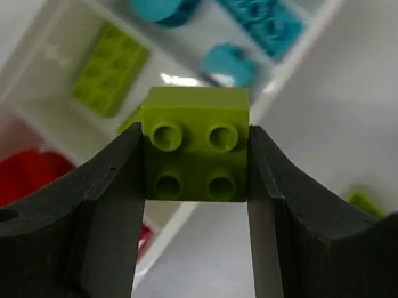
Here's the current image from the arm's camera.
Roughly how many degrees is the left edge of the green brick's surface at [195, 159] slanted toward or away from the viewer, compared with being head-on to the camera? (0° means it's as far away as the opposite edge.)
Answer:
away from the viewer by 1 degree
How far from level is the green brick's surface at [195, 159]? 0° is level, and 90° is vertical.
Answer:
20 degrees
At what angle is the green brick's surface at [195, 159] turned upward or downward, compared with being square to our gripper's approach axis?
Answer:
upward by 37 degrees
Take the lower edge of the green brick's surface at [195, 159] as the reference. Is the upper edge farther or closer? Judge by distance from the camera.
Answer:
closer
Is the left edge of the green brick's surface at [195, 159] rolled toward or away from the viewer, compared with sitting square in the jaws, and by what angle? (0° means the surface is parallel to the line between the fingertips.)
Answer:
toward the viewer by 1 degree
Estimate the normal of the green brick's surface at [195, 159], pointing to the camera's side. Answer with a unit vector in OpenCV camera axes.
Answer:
[-0.02, 0.37, -0.93]
